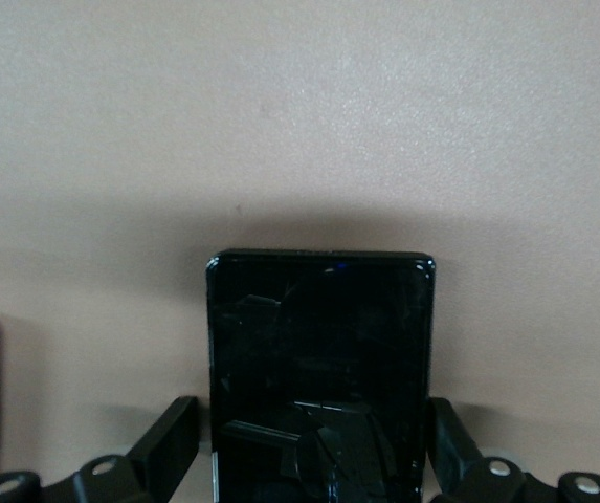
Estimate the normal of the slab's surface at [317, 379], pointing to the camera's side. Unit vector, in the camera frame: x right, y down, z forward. x=-0.13, y=0.11, z=-0.98
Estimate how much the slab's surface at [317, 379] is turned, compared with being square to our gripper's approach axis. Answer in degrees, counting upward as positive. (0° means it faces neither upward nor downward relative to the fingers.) -2
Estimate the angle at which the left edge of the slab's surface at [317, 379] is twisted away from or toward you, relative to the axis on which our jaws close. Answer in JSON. {"direction": "away", "degrees": 2}
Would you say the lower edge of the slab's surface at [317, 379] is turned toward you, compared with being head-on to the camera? Nope.
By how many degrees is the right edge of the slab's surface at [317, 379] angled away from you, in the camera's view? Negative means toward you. -6
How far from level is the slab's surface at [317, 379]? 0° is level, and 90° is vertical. 4 degrees.
